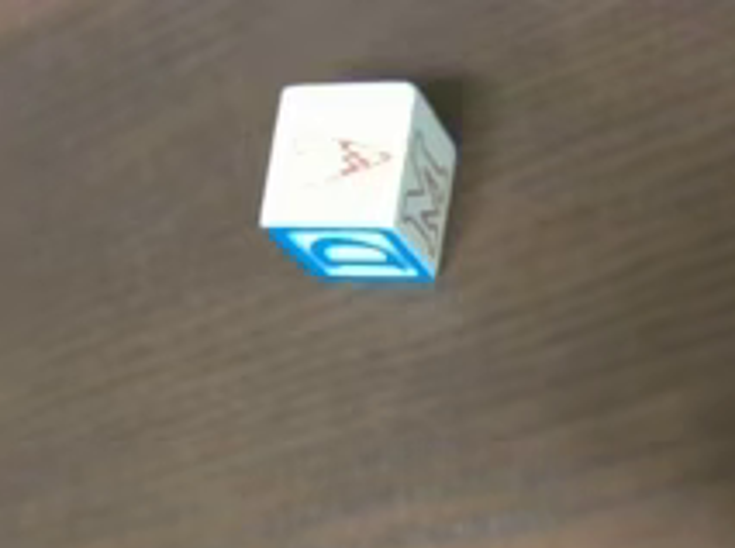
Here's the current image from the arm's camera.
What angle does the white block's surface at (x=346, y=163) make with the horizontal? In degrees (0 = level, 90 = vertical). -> 3°
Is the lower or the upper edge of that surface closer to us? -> the lower edge
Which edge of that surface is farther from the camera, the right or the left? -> the left edge
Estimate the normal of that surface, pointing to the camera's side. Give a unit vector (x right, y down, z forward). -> [-0.35, -0.34, -0.87]
